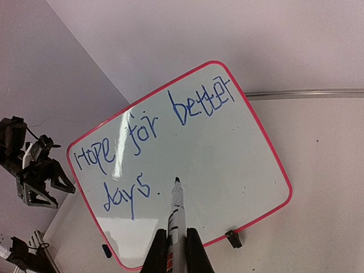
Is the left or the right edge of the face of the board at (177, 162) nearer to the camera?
right
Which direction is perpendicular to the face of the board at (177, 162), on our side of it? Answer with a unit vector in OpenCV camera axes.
[-0.12, -0.09, -0.99]
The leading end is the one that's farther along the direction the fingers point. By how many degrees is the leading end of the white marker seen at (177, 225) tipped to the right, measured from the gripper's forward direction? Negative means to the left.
1
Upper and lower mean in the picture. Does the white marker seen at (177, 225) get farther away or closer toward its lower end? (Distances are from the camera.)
closer
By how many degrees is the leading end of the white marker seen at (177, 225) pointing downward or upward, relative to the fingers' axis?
11 degrees down
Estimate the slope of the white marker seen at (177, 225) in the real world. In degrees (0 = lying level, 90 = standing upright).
25 degrees
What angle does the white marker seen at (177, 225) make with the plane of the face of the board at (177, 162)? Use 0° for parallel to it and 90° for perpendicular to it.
68 degrees
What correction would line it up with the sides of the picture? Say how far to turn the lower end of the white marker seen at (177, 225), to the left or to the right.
turn it 2 degrees right
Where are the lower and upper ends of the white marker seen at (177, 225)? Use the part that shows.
(175, 272) and (178, 177)
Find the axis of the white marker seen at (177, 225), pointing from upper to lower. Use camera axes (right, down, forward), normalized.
[0.00, 0.27, -0.96]
